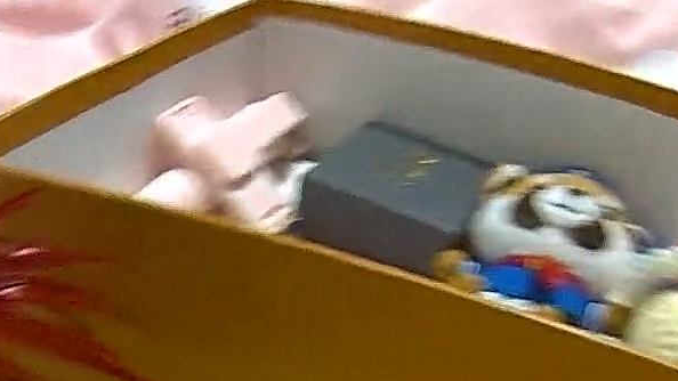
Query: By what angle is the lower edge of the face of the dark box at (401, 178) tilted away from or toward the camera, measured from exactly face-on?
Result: 60 degrees toward
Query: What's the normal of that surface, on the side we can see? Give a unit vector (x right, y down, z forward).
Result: (0.13, -0.85, -0.51)
